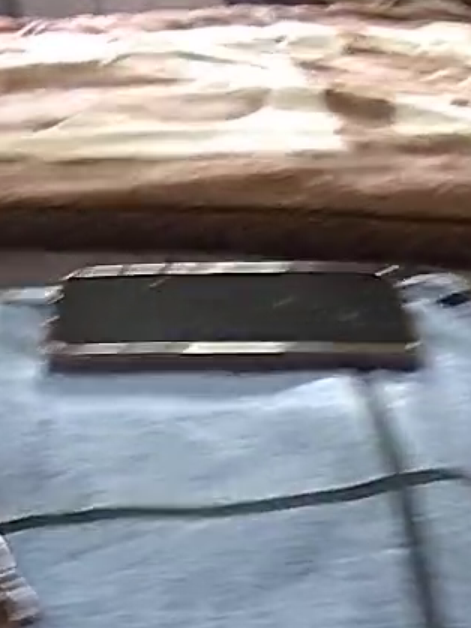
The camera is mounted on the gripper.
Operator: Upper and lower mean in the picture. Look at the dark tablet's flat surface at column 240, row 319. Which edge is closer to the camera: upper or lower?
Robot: the lower edge
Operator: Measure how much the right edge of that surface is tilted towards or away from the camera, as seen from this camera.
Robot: 2° towards the camera
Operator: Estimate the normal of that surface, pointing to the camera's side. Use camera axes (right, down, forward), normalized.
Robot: [-0.02, -0.88, -0.48]
